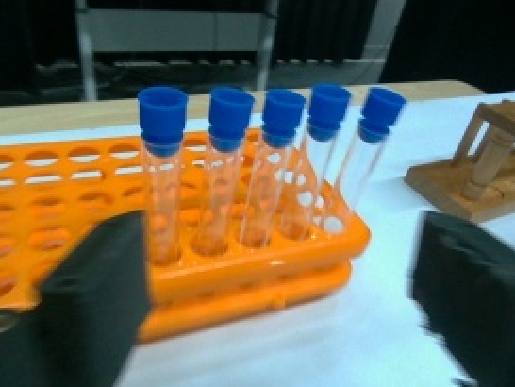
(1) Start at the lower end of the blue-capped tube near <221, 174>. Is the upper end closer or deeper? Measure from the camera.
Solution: Closer.
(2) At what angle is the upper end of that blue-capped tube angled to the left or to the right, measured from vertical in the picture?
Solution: 9 degrees right.
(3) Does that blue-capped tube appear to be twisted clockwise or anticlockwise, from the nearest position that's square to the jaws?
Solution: Clockwise.
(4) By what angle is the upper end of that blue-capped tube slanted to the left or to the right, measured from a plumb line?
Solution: 2 degrees right.
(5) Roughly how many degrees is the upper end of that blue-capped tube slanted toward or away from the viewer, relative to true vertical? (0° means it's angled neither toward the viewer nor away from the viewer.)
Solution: 6 degrees toward.
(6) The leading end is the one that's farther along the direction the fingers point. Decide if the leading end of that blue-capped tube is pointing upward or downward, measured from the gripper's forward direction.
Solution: Down.
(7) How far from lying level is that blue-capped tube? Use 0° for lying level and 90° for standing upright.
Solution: 84 degrees.
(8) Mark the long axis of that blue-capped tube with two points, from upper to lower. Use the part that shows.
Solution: <235, 89> and <207, 256>
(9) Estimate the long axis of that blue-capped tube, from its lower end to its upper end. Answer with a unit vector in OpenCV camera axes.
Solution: x=0.19, y=-0.74, z=-0.65
